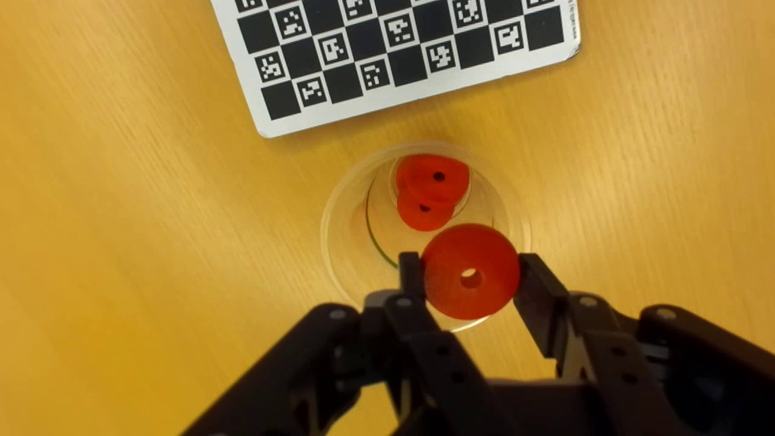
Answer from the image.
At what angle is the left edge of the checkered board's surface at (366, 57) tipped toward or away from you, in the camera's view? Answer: 6 deg away
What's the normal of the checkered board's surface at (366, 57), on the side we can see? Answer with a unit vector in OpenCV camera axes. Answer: [-0.05, 0.32, -0.95]
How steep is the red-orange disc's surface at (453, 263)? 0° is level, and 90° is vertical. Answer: 6 deg
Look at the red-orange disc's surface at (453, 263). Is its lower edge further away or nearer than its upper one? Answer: Further away
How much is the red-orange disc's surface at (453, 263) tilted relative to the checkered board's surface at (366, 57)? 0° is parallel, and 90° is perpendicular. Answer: 2 deg
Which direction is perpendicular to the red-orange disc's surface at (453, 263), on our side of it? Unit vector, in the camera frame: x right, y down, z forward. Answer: [-0.04, 0.29, -0.96]
